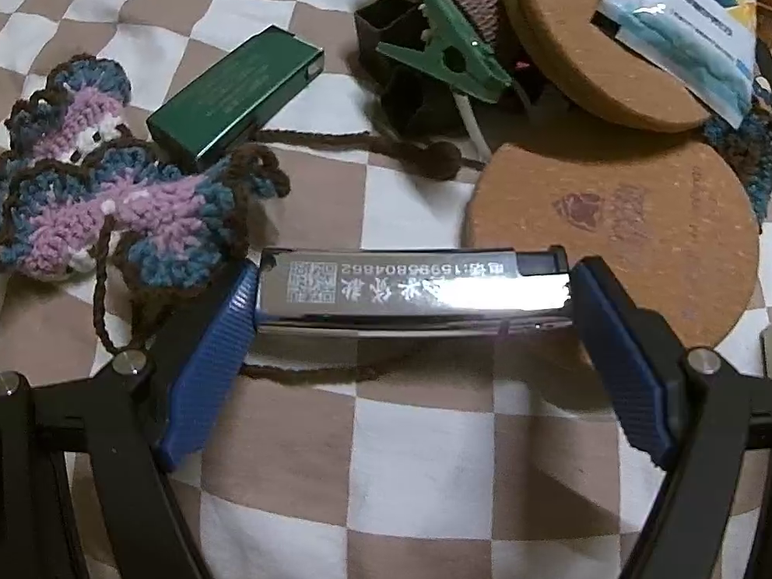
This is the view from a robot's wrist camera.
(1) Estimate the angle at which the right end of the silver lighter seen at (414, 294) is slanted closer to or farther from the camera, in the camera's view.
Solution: Farther from the camera by 3 deg.
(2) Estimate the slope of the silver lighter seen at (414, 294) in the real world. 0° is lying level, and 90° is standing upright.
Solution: 5 deg.
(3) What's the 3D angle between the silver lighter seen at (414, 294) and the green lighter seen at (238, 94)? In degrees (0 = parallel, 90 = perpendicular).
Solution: 58 deg.
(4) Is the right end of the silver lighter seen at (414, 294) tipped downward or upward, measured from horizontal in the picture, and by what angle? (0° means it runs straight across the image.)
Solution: 0 deg.
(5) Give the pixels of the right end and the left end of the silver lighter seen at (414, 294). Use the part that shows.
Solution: (570, 288) and (258, 288)
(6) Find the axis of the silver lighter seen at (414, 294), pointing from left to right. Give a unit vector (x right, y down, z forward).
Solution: x=1.00, y=0.01, z=0.00
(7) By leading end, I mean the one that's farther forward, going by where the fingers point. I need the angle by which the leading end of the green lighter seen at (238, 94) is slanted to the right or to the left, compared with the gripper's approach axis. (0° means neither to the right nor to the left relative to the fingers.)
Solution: To the right by 35 deg.
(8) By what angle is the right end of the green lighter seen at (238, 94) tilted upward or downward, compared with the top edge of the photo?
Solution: Upward by 38 deg.
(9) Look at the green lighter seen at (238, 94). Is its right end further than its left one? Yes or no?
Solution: Yes.
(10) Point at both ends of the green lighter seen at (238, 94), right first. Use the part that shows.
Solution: (314, 37) and (165, 155)
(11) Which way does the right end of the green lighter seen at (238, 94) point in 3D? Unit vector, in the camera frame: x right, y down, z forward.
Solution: x=0.54, y=-0.75, z=0.38
